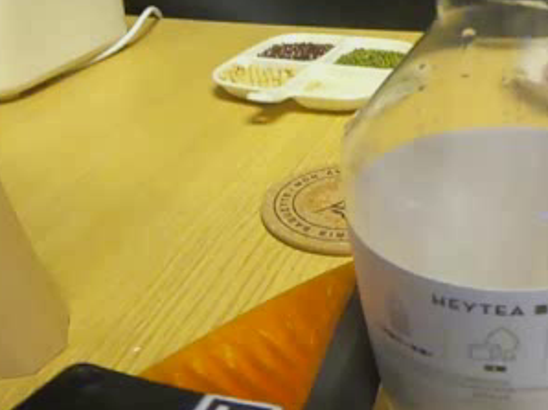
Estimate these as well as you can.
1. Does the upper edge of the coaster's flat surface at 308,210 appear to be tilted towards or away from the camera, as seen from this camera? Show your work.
Normal (right, down, forward): x=-0.22, y=-0.81, z=-0.55
Result: Away.
